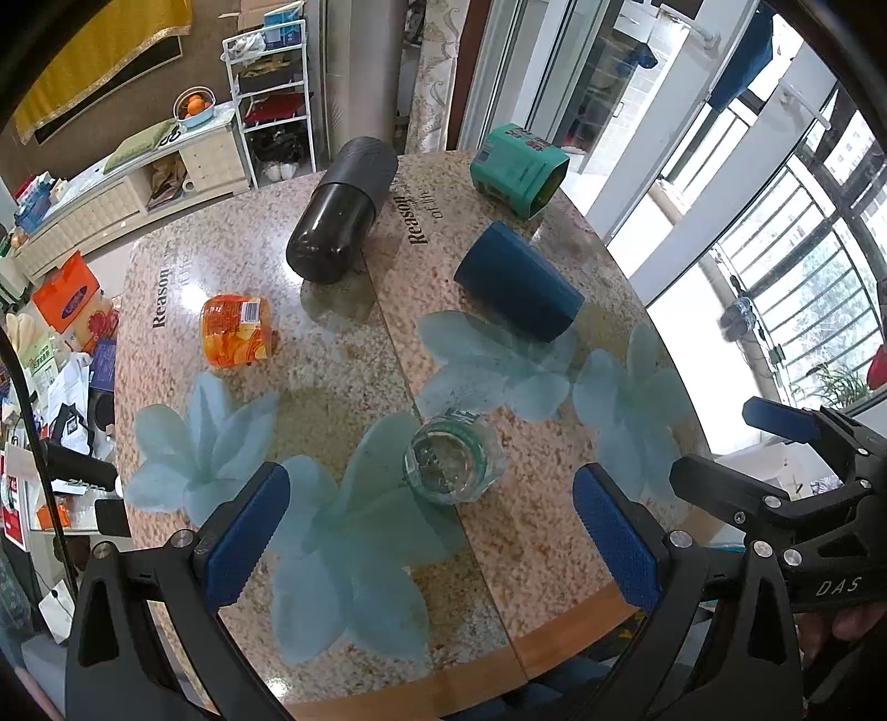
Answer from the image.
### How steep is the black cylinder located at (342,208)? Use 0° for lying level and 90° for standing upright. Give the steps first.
Ends: upper (380,137); lower (309,282)
Axis, lower to upper (right, down, forward): [0.22, -0.94, 0.27]
Up: [0.15, -0.39, -0.91]
Result: 9 degrees

